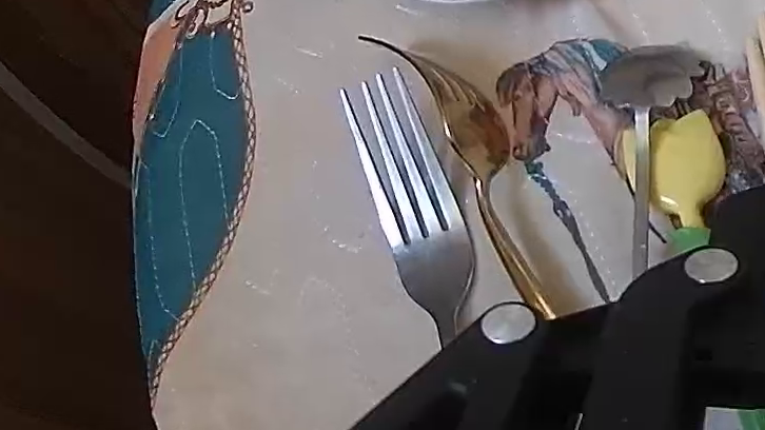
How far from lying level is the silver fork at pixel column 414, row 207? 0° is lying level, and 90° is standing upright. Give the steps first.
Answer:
Ends: lower column 468, row 336; upper column 372, row 74
Axis, upper to lower (right, down, forward): (0.28, 0.87, -0.41)
Up: (-0.52, -0.30, -0.80)
Result: 4°
